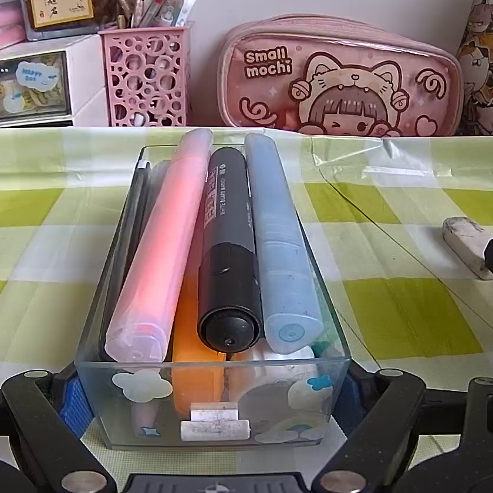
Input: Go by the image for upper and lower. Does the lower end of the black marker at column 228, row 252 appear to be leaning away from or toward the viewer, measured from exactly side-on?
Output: Toward the viewer
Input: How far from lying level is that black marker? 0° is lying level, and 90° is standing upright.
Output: 1°
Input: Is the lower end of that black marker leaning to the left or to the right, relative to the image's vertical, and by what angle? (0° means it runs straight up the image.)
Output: To the right by 1°
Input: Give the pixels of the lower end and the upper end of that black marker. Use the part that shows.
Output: column 229, row 357 and column 226, row 146
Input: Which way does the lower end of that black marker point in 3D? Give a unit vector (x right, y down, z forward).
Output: [0.04, 0.54, -0.84]
